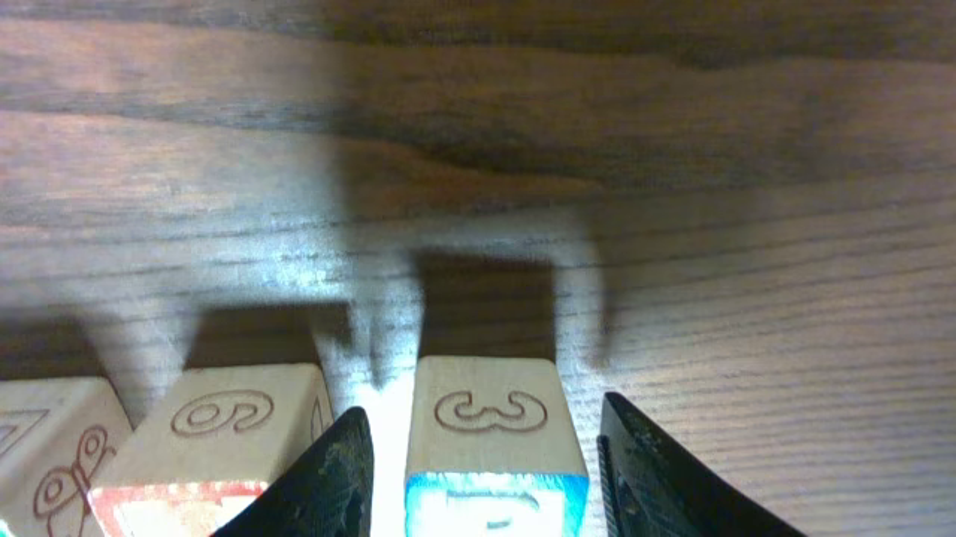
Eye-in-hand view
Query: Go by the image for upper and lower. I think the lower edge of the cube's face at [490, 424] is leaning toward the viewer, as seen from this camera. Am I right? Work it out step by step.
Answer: Normal (right, down, forward): (0.06, -0.87, -0.48)
Result: yes
